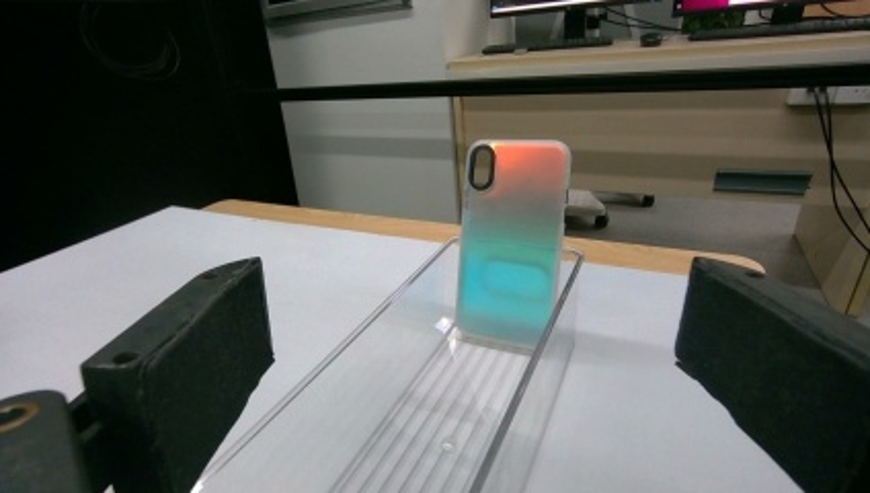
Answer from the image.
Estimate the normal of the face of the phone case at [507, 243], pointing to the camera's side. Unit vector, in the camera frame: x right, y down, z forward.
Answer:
[-0.43, 0.15, -0.89]
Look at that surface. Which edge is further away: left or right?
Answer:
left
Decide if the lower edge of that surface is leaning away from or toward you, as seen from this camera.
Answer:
away
